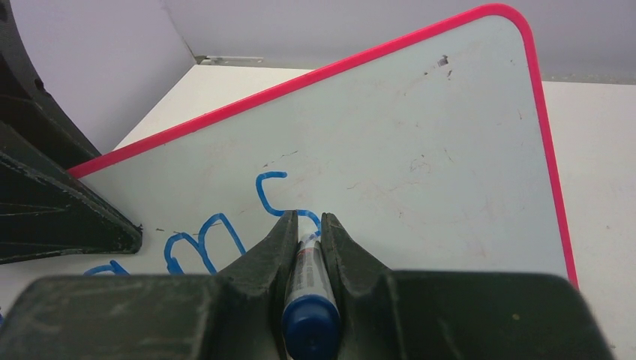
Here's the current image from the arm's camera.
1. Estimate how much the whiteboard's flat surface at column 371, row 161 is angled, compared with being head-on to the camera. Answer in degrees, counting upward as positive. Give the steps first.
Normal (right, down, forward): x=0.04, y=0.21, z=-0.98
Result: -9
